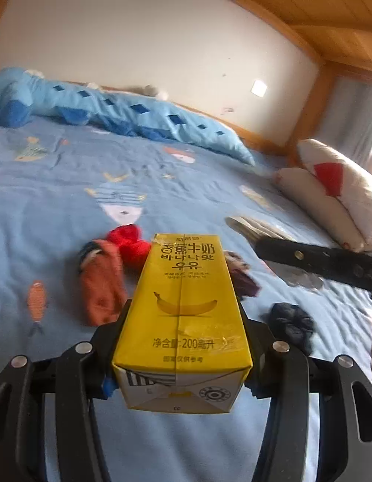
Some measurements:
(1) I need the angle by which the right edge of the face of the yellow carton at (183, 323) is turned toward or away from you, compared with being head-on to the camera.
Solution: 1° toward.
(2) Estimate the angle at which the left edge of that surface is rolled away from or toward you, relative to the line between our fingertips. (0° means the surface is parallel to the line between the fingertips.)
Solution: 1° away.
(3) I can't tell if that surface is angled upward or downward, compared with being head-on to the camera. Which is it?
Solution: Up.
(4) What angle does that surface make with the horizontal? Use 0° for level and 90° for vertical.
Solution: 22°.
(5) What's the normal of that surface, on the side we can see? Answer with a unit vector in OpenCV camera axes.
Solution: x=0.00, y=-0.91, z=-0.41
